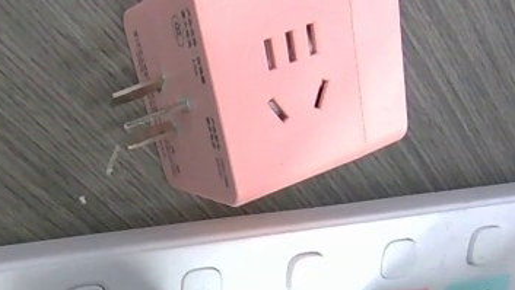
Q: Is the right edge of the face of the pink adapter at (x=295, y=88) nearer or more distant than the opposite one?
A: more distant
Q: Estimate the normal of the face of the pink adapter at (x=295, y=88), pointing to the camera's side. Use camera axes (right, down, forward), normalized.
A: (0.49, 0.06, -0.87)
